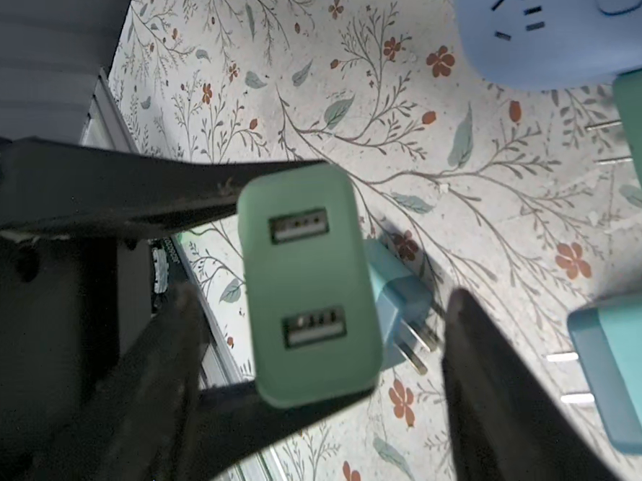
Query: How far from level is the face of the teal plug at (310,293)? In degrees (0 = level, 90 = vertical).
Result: 48 degrees
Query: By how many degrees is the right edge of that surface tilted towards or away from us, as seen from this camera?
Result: 3 degrees towards
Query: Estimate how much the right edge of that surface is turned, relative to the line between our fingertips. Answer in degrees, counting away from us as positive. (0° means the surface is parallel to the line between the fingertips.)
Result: -2
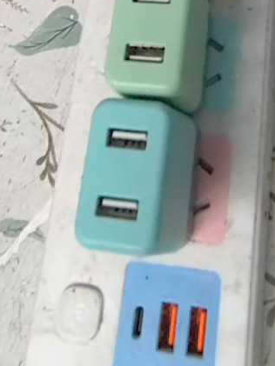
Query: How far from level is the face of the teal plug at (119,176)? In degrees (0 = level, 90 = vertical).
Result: 2 degrees
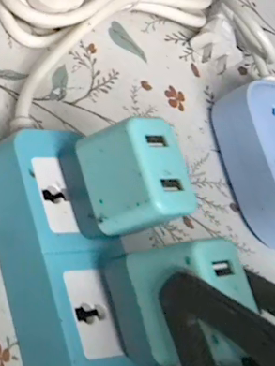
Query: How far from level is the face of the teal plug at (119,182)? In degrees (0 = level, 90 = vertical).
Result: 87 degrees
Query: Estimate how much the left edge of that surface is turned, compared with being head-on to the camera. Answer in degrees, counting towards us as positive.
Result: -39
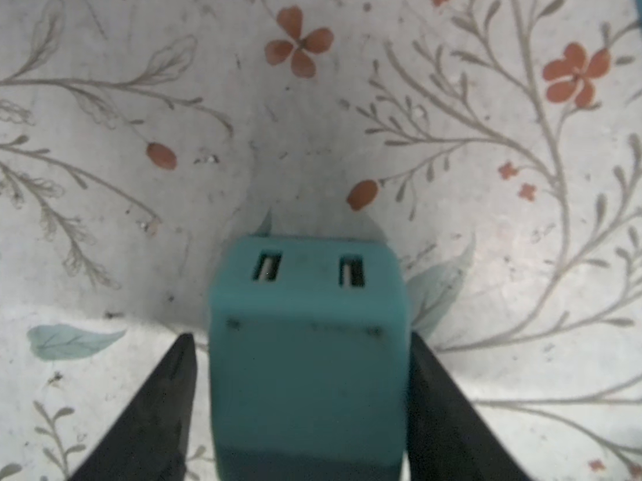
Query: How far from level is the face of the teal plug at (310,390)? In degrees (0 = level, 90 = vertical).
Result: 7 degrees
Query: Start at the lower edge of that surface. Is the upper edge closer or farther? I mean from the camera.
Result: closer
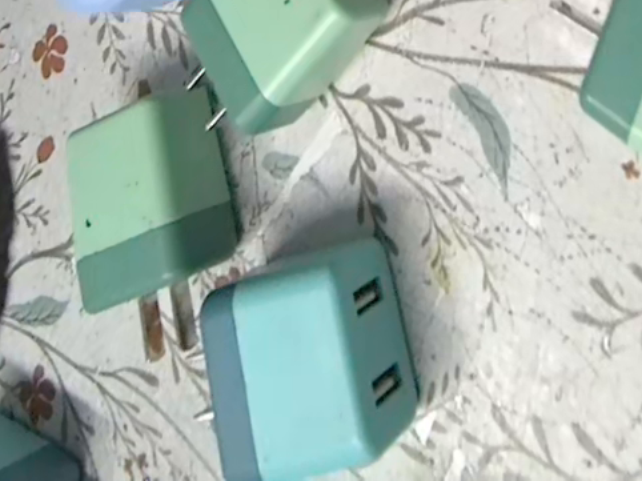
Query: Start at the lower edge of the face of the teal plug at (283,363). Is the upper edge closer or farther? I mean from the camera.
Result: closer
